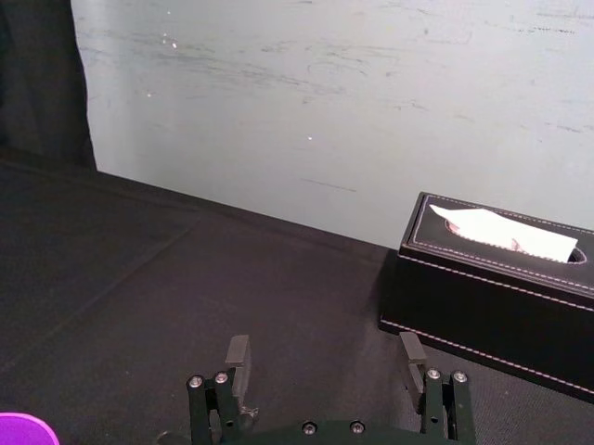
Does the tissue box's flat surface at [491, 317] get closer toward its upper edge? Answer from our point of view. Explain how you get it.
Normal (right, down, forward): x=-0.41, y=0.44, z=-0.80
Result: yep
